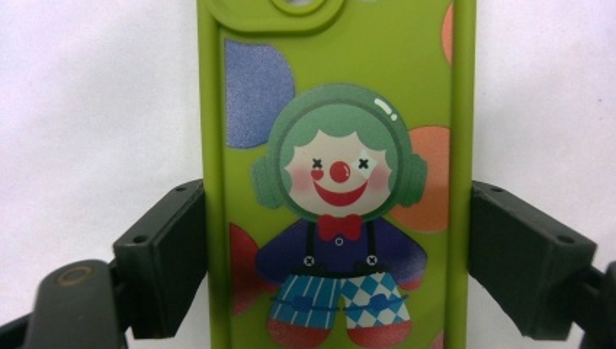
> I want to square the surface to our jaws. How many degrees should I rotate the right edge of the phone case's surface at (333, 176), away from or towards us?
0°
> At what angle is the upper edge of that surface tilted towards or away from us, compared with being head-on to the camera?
6° towards us
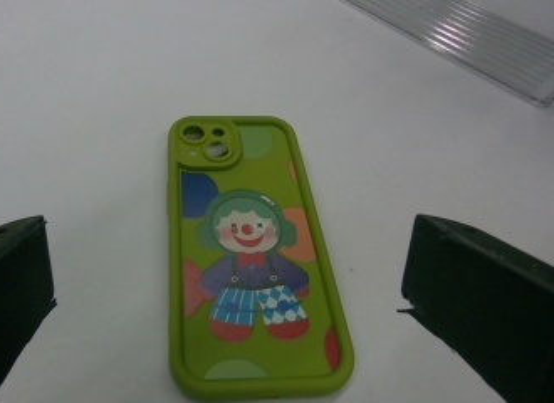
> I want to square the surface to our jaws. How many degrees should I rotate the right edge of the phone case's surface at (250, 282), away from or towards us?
turn it 3° towards us
